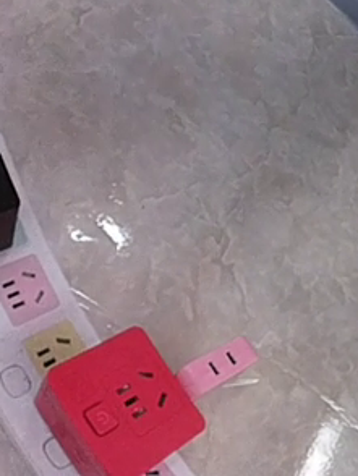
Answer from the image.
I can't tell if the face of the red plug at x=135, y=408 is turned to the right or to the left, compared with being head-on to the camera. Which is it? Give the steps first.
Normal (right, down, forward): (0.35, -0.45, -0.82)
Result: Right.
